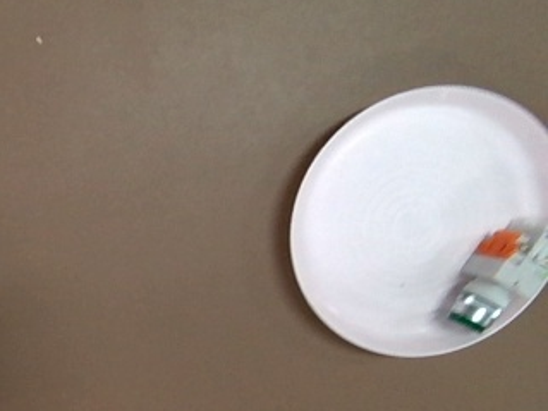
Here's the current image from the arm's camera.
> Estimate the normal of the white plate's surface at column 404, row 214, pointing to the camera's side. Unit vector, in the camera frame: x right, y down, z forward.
[0.31, 0.04, -0.95]
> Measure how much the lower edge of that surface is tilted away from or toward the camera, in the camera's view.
away by 4°
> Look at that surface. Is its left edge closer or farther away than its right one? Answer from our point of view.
closer
